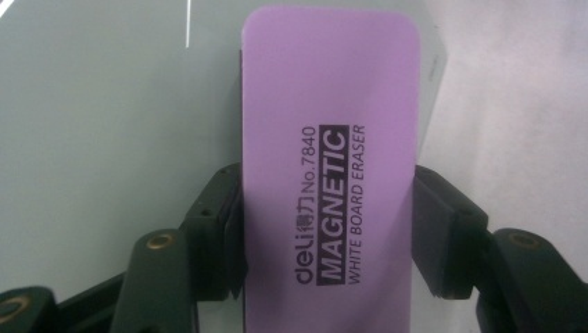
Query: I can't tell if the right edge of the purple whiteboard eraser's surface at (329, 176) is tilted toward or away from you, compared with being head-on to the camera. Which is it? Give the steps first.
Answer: Normal (right, down, forward): [0.07, 0.05, -1.00]
Result: away
